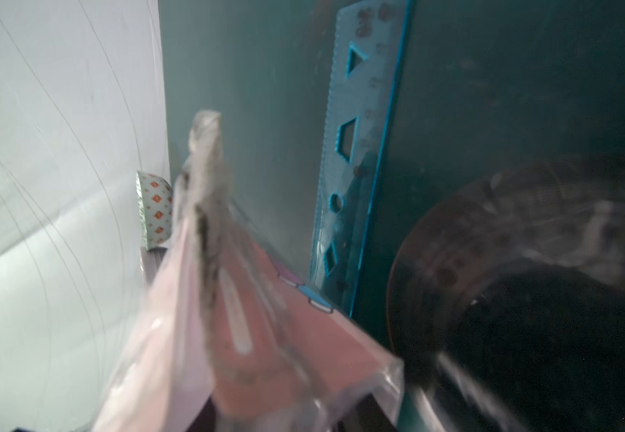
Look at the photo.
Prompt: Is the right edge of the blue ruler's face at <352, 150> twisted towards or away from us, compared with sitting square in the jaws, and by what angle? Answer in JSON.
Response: {"direction": "towards", "degrees": 55}

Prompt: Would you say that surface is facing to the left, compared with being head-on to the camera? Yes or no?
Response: Yes.

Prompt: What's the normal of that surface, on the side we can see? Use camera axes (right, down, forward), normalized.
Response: (-0.74, 0.12, -0.66)

